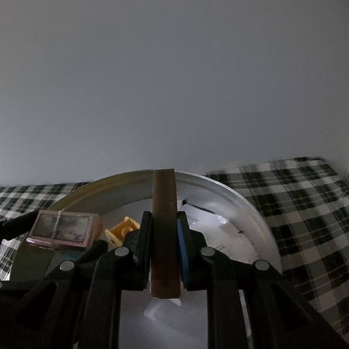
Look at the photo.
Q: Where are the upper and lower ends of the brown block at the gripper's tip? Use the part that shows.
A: (x=164, y=169) and (x=166, y=298)
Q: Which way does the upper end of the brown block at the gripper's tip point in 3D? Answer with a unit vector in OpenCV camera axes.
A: [-0.04, -0.82, 0.57]
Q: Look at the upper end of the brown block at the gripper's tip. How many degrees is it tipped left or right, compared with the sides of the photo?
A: left by 1 degree
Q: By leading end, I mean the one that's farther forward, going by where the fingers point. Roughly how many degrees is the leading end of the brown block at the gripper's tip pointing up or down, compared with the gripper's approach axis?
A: up by 39 degrees
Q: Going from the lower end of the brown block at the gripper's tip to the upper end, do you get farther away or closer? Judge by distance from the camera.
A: farther away
